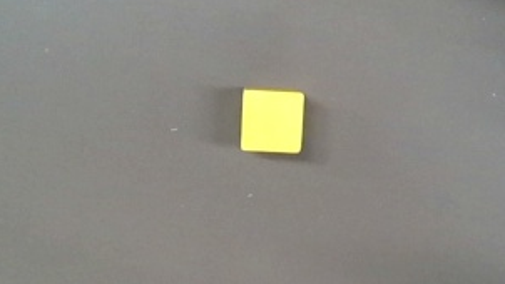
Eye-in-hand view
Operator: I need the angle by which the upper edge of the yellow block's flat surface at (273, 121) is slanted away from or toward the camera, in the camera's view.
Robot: 4° toward the camera.
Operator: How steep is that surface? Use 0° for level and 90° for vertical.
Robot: 1°.
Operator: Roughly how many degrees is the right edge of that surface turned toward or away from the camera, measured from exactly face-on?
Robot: 2° away from the camera.
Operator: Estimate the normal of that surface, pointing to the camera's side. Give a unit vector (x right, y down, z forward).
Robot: (0.00, 0.11, -0.99)
